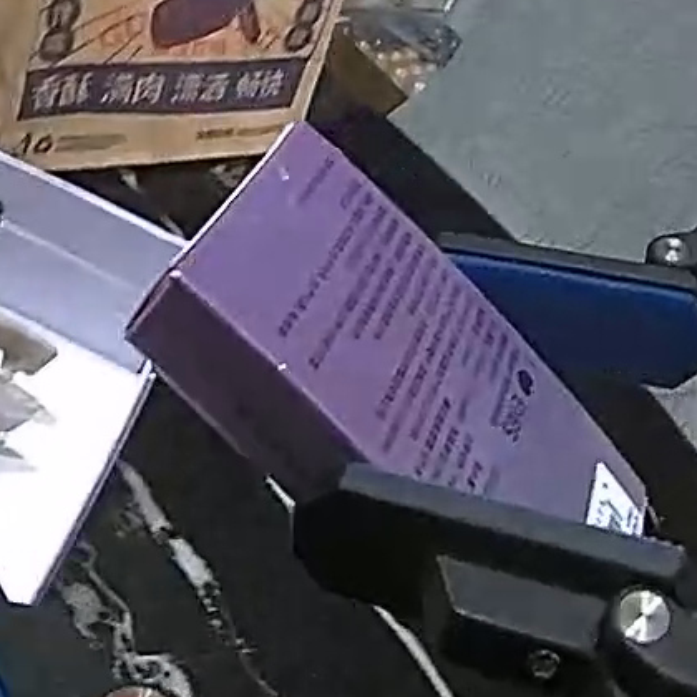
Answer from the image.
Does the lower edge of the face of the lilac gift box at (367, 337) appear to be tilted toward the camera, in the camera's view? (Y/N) Y
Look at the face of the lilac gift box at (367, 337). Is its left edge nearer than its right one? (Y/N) Y
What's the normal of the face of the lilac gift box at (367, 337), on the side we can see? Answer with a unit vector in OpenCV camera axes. (0.60, -0.50, -0.62)
